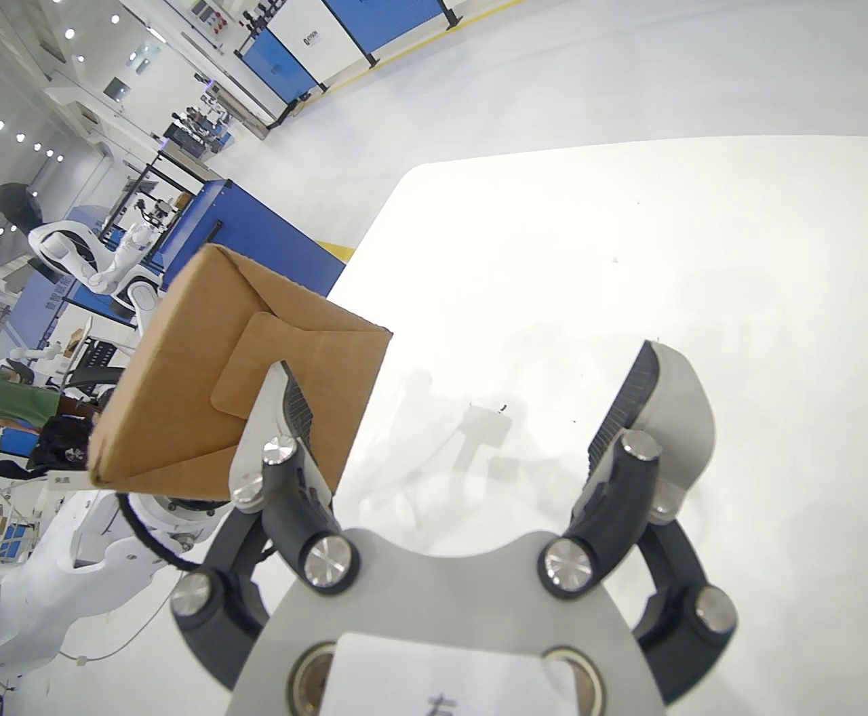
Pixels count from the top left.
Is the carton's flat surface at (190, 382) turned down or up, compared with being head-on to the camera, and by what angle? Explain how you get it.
Normal (right, down, forward): x=0.85, y=0.06, z=-0.52
Result: 7 degrees down

